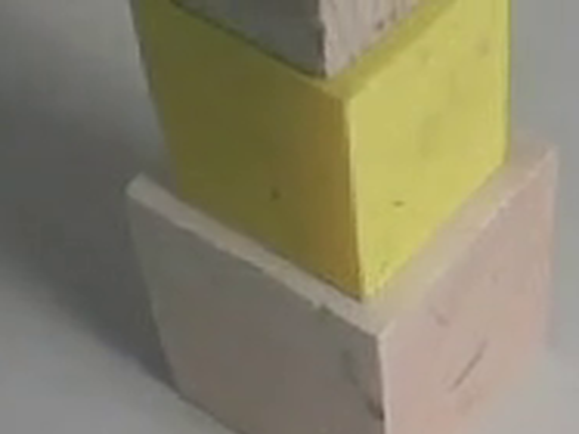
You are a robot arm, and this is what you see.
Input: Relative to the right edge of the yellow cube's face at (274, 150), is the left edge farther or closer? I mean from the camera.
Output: farther
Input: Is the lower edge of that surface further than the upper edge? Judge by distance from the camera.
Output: yep
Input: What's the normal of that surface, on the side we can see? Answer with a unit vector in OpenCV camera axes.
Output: (-0.62, 0.59, -0.51)
